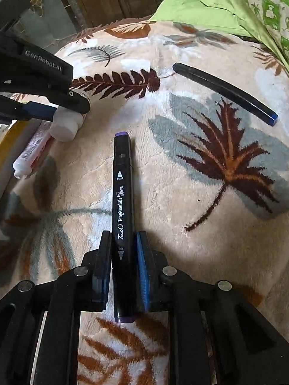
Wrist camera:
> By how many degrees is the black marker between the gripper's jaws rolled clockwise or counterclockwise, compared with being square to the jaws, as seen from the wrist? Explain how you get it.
Ends: upper [121, 131]; lower [125, 323]
Axis, lower to upper (right, down, forward): [-0.07, -0.89, 0.44]
Fingers: [-0.11, -0.25, 0.96]
Result: 2 deg CCW
